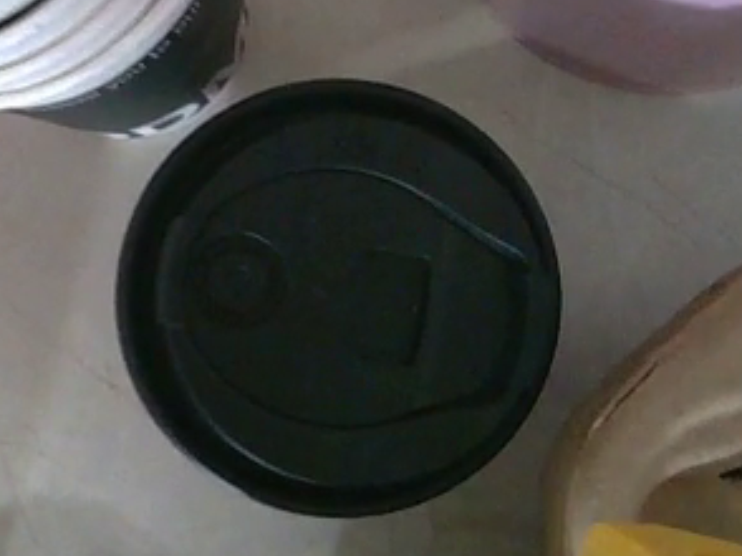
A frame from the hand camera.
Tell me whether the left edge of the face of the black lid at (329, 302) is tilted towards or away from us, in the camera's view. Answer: towards
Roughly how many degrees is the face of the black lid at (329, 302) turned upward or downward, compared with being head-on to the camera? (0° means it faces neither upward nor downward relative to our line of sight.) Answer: 0 deg
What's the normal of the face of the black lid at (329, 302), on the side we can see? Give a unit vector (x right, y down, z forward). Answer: [0.19, -0.02, -0.98]
